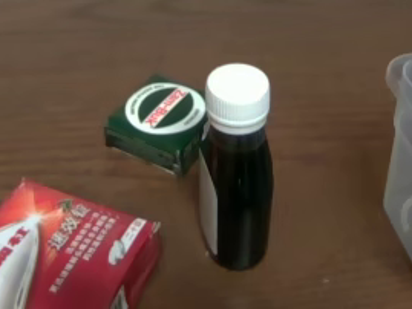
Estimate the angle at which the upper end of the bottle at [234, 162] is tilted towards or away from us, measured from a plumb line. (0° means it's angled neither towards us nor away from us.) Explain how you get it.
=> Ends: upper [236, 64]; lower [231, 269]
Axis, lower to upper (right, down, forward): (0.00, -0.80, -0.60)
Up: (-0.02, -0.71, -0.70)
Result: Away by 8°
